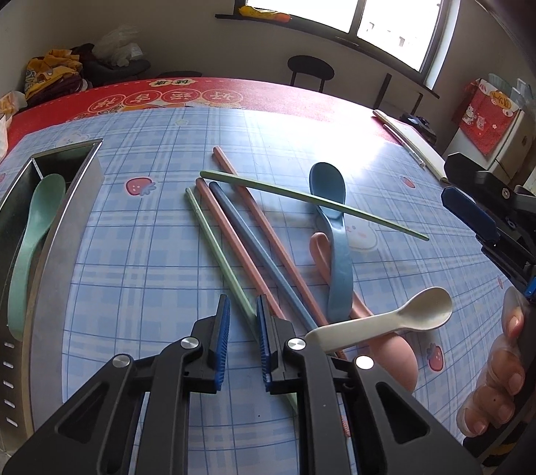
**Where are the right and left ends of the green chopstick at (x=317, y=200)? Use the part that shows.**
(x=428, y=240) and (x=200, y=172)

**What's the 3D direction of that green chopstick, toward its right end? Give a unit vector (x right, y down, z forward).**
[0.97, 0.24, 0.05]

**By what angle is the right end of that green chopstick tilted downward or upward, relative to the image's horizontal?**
16 degrees downward

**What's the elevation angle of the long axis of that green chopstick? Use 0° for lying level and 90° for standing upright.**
2 degrees

